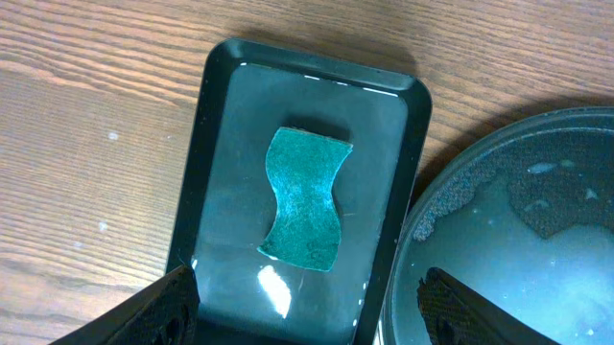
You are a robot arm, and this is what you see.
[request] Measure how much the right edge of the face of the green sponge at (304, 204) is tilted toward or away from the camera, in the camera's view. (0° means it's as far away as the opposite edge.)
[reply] 5 degrees toward
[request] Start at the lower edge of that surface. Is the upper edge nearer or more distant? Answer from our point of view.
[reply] nearer
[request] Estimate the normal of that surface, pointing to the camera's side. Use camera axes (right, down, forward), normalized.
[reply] [-0.07, 0.15, -0.99]
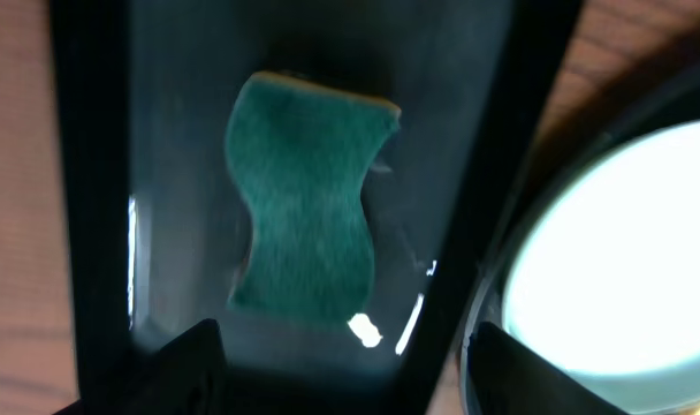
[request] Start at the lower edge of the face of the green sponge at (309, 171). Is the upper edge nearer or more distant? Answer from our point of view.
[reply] nearer
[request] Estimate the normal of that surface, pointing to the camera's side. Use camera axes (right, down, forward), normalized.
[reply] [0.03, 0.37, -0.93]
